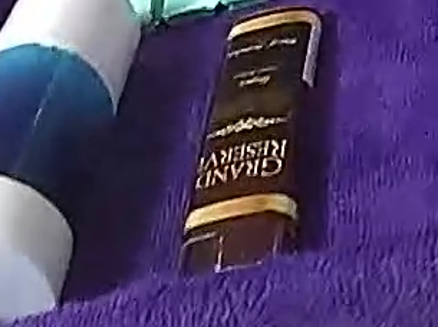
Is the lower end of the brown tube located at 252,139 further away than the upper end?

no

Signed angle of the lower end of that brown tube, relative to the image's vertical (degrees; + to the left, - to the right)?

10

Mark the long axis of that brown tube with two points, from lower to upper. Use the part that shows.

232,277 and 282,3

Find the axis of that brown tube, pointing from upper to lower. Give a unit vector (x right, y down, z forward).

[-0.12, 0.72, -0.68]

